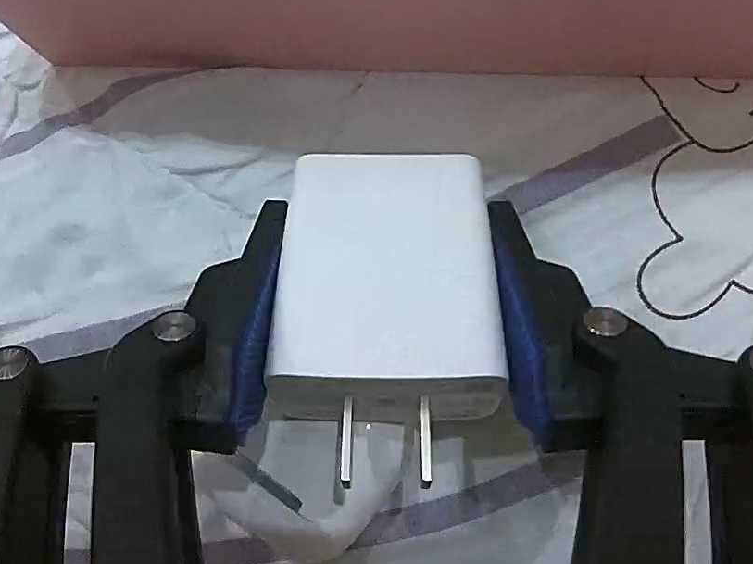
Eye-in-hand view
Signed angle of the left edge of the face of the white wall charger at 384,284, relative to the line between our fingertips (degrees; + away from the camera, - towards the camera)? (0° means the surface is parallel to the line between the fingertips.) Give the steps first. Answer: Normal (right, down, forward): (0.01, -0.53, -0.85)
Line between the fingertips: (1.00, 0.00, -0.01)
Result: -1
